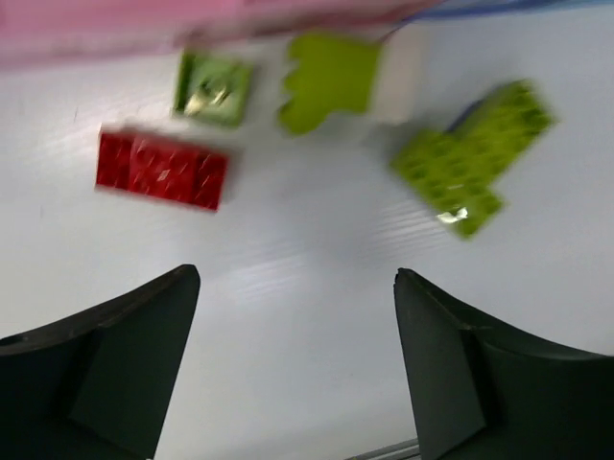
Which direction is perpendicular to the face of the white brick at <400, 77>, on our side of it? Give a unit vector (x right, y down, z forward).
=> [0.11, 0.35, -0.93]
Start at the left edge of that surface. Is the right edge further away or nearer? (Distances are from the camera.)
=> further away
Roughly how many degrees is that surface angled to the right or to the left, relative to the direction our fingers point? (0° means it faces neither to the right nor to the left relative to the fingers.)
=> right by 8°
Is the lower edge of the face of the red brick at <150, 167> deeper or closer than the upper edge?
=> deeper
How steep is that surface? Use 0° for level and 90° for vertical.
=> 2°
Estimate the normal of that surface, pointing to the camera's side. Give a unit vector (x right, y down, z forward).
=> [0.09, 0.32, -0.94]
